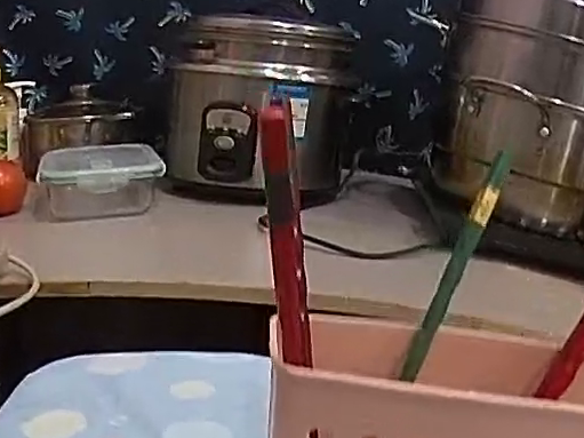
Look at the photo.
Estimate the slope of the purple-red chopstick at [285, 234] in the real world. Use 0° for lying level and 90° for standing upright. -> 71°
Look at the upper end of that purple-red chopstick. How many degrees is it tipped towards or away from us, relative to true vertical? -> Towards us by 17°
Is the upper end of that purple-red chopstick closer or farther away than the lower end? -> Closer
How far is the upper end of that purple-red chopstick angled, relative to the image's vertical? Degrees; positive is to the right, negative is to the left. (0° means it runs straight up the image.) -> -6
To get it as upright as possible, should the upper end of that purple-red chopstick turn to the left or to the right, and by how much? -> Turn it to the right by 9°
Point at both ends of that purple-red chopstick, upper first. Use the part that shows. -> [271, 103] and [298, 368]
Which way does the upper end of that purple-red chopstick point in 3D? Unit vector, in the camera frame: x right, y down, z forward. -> (-0.08, -0.86, -0.50)
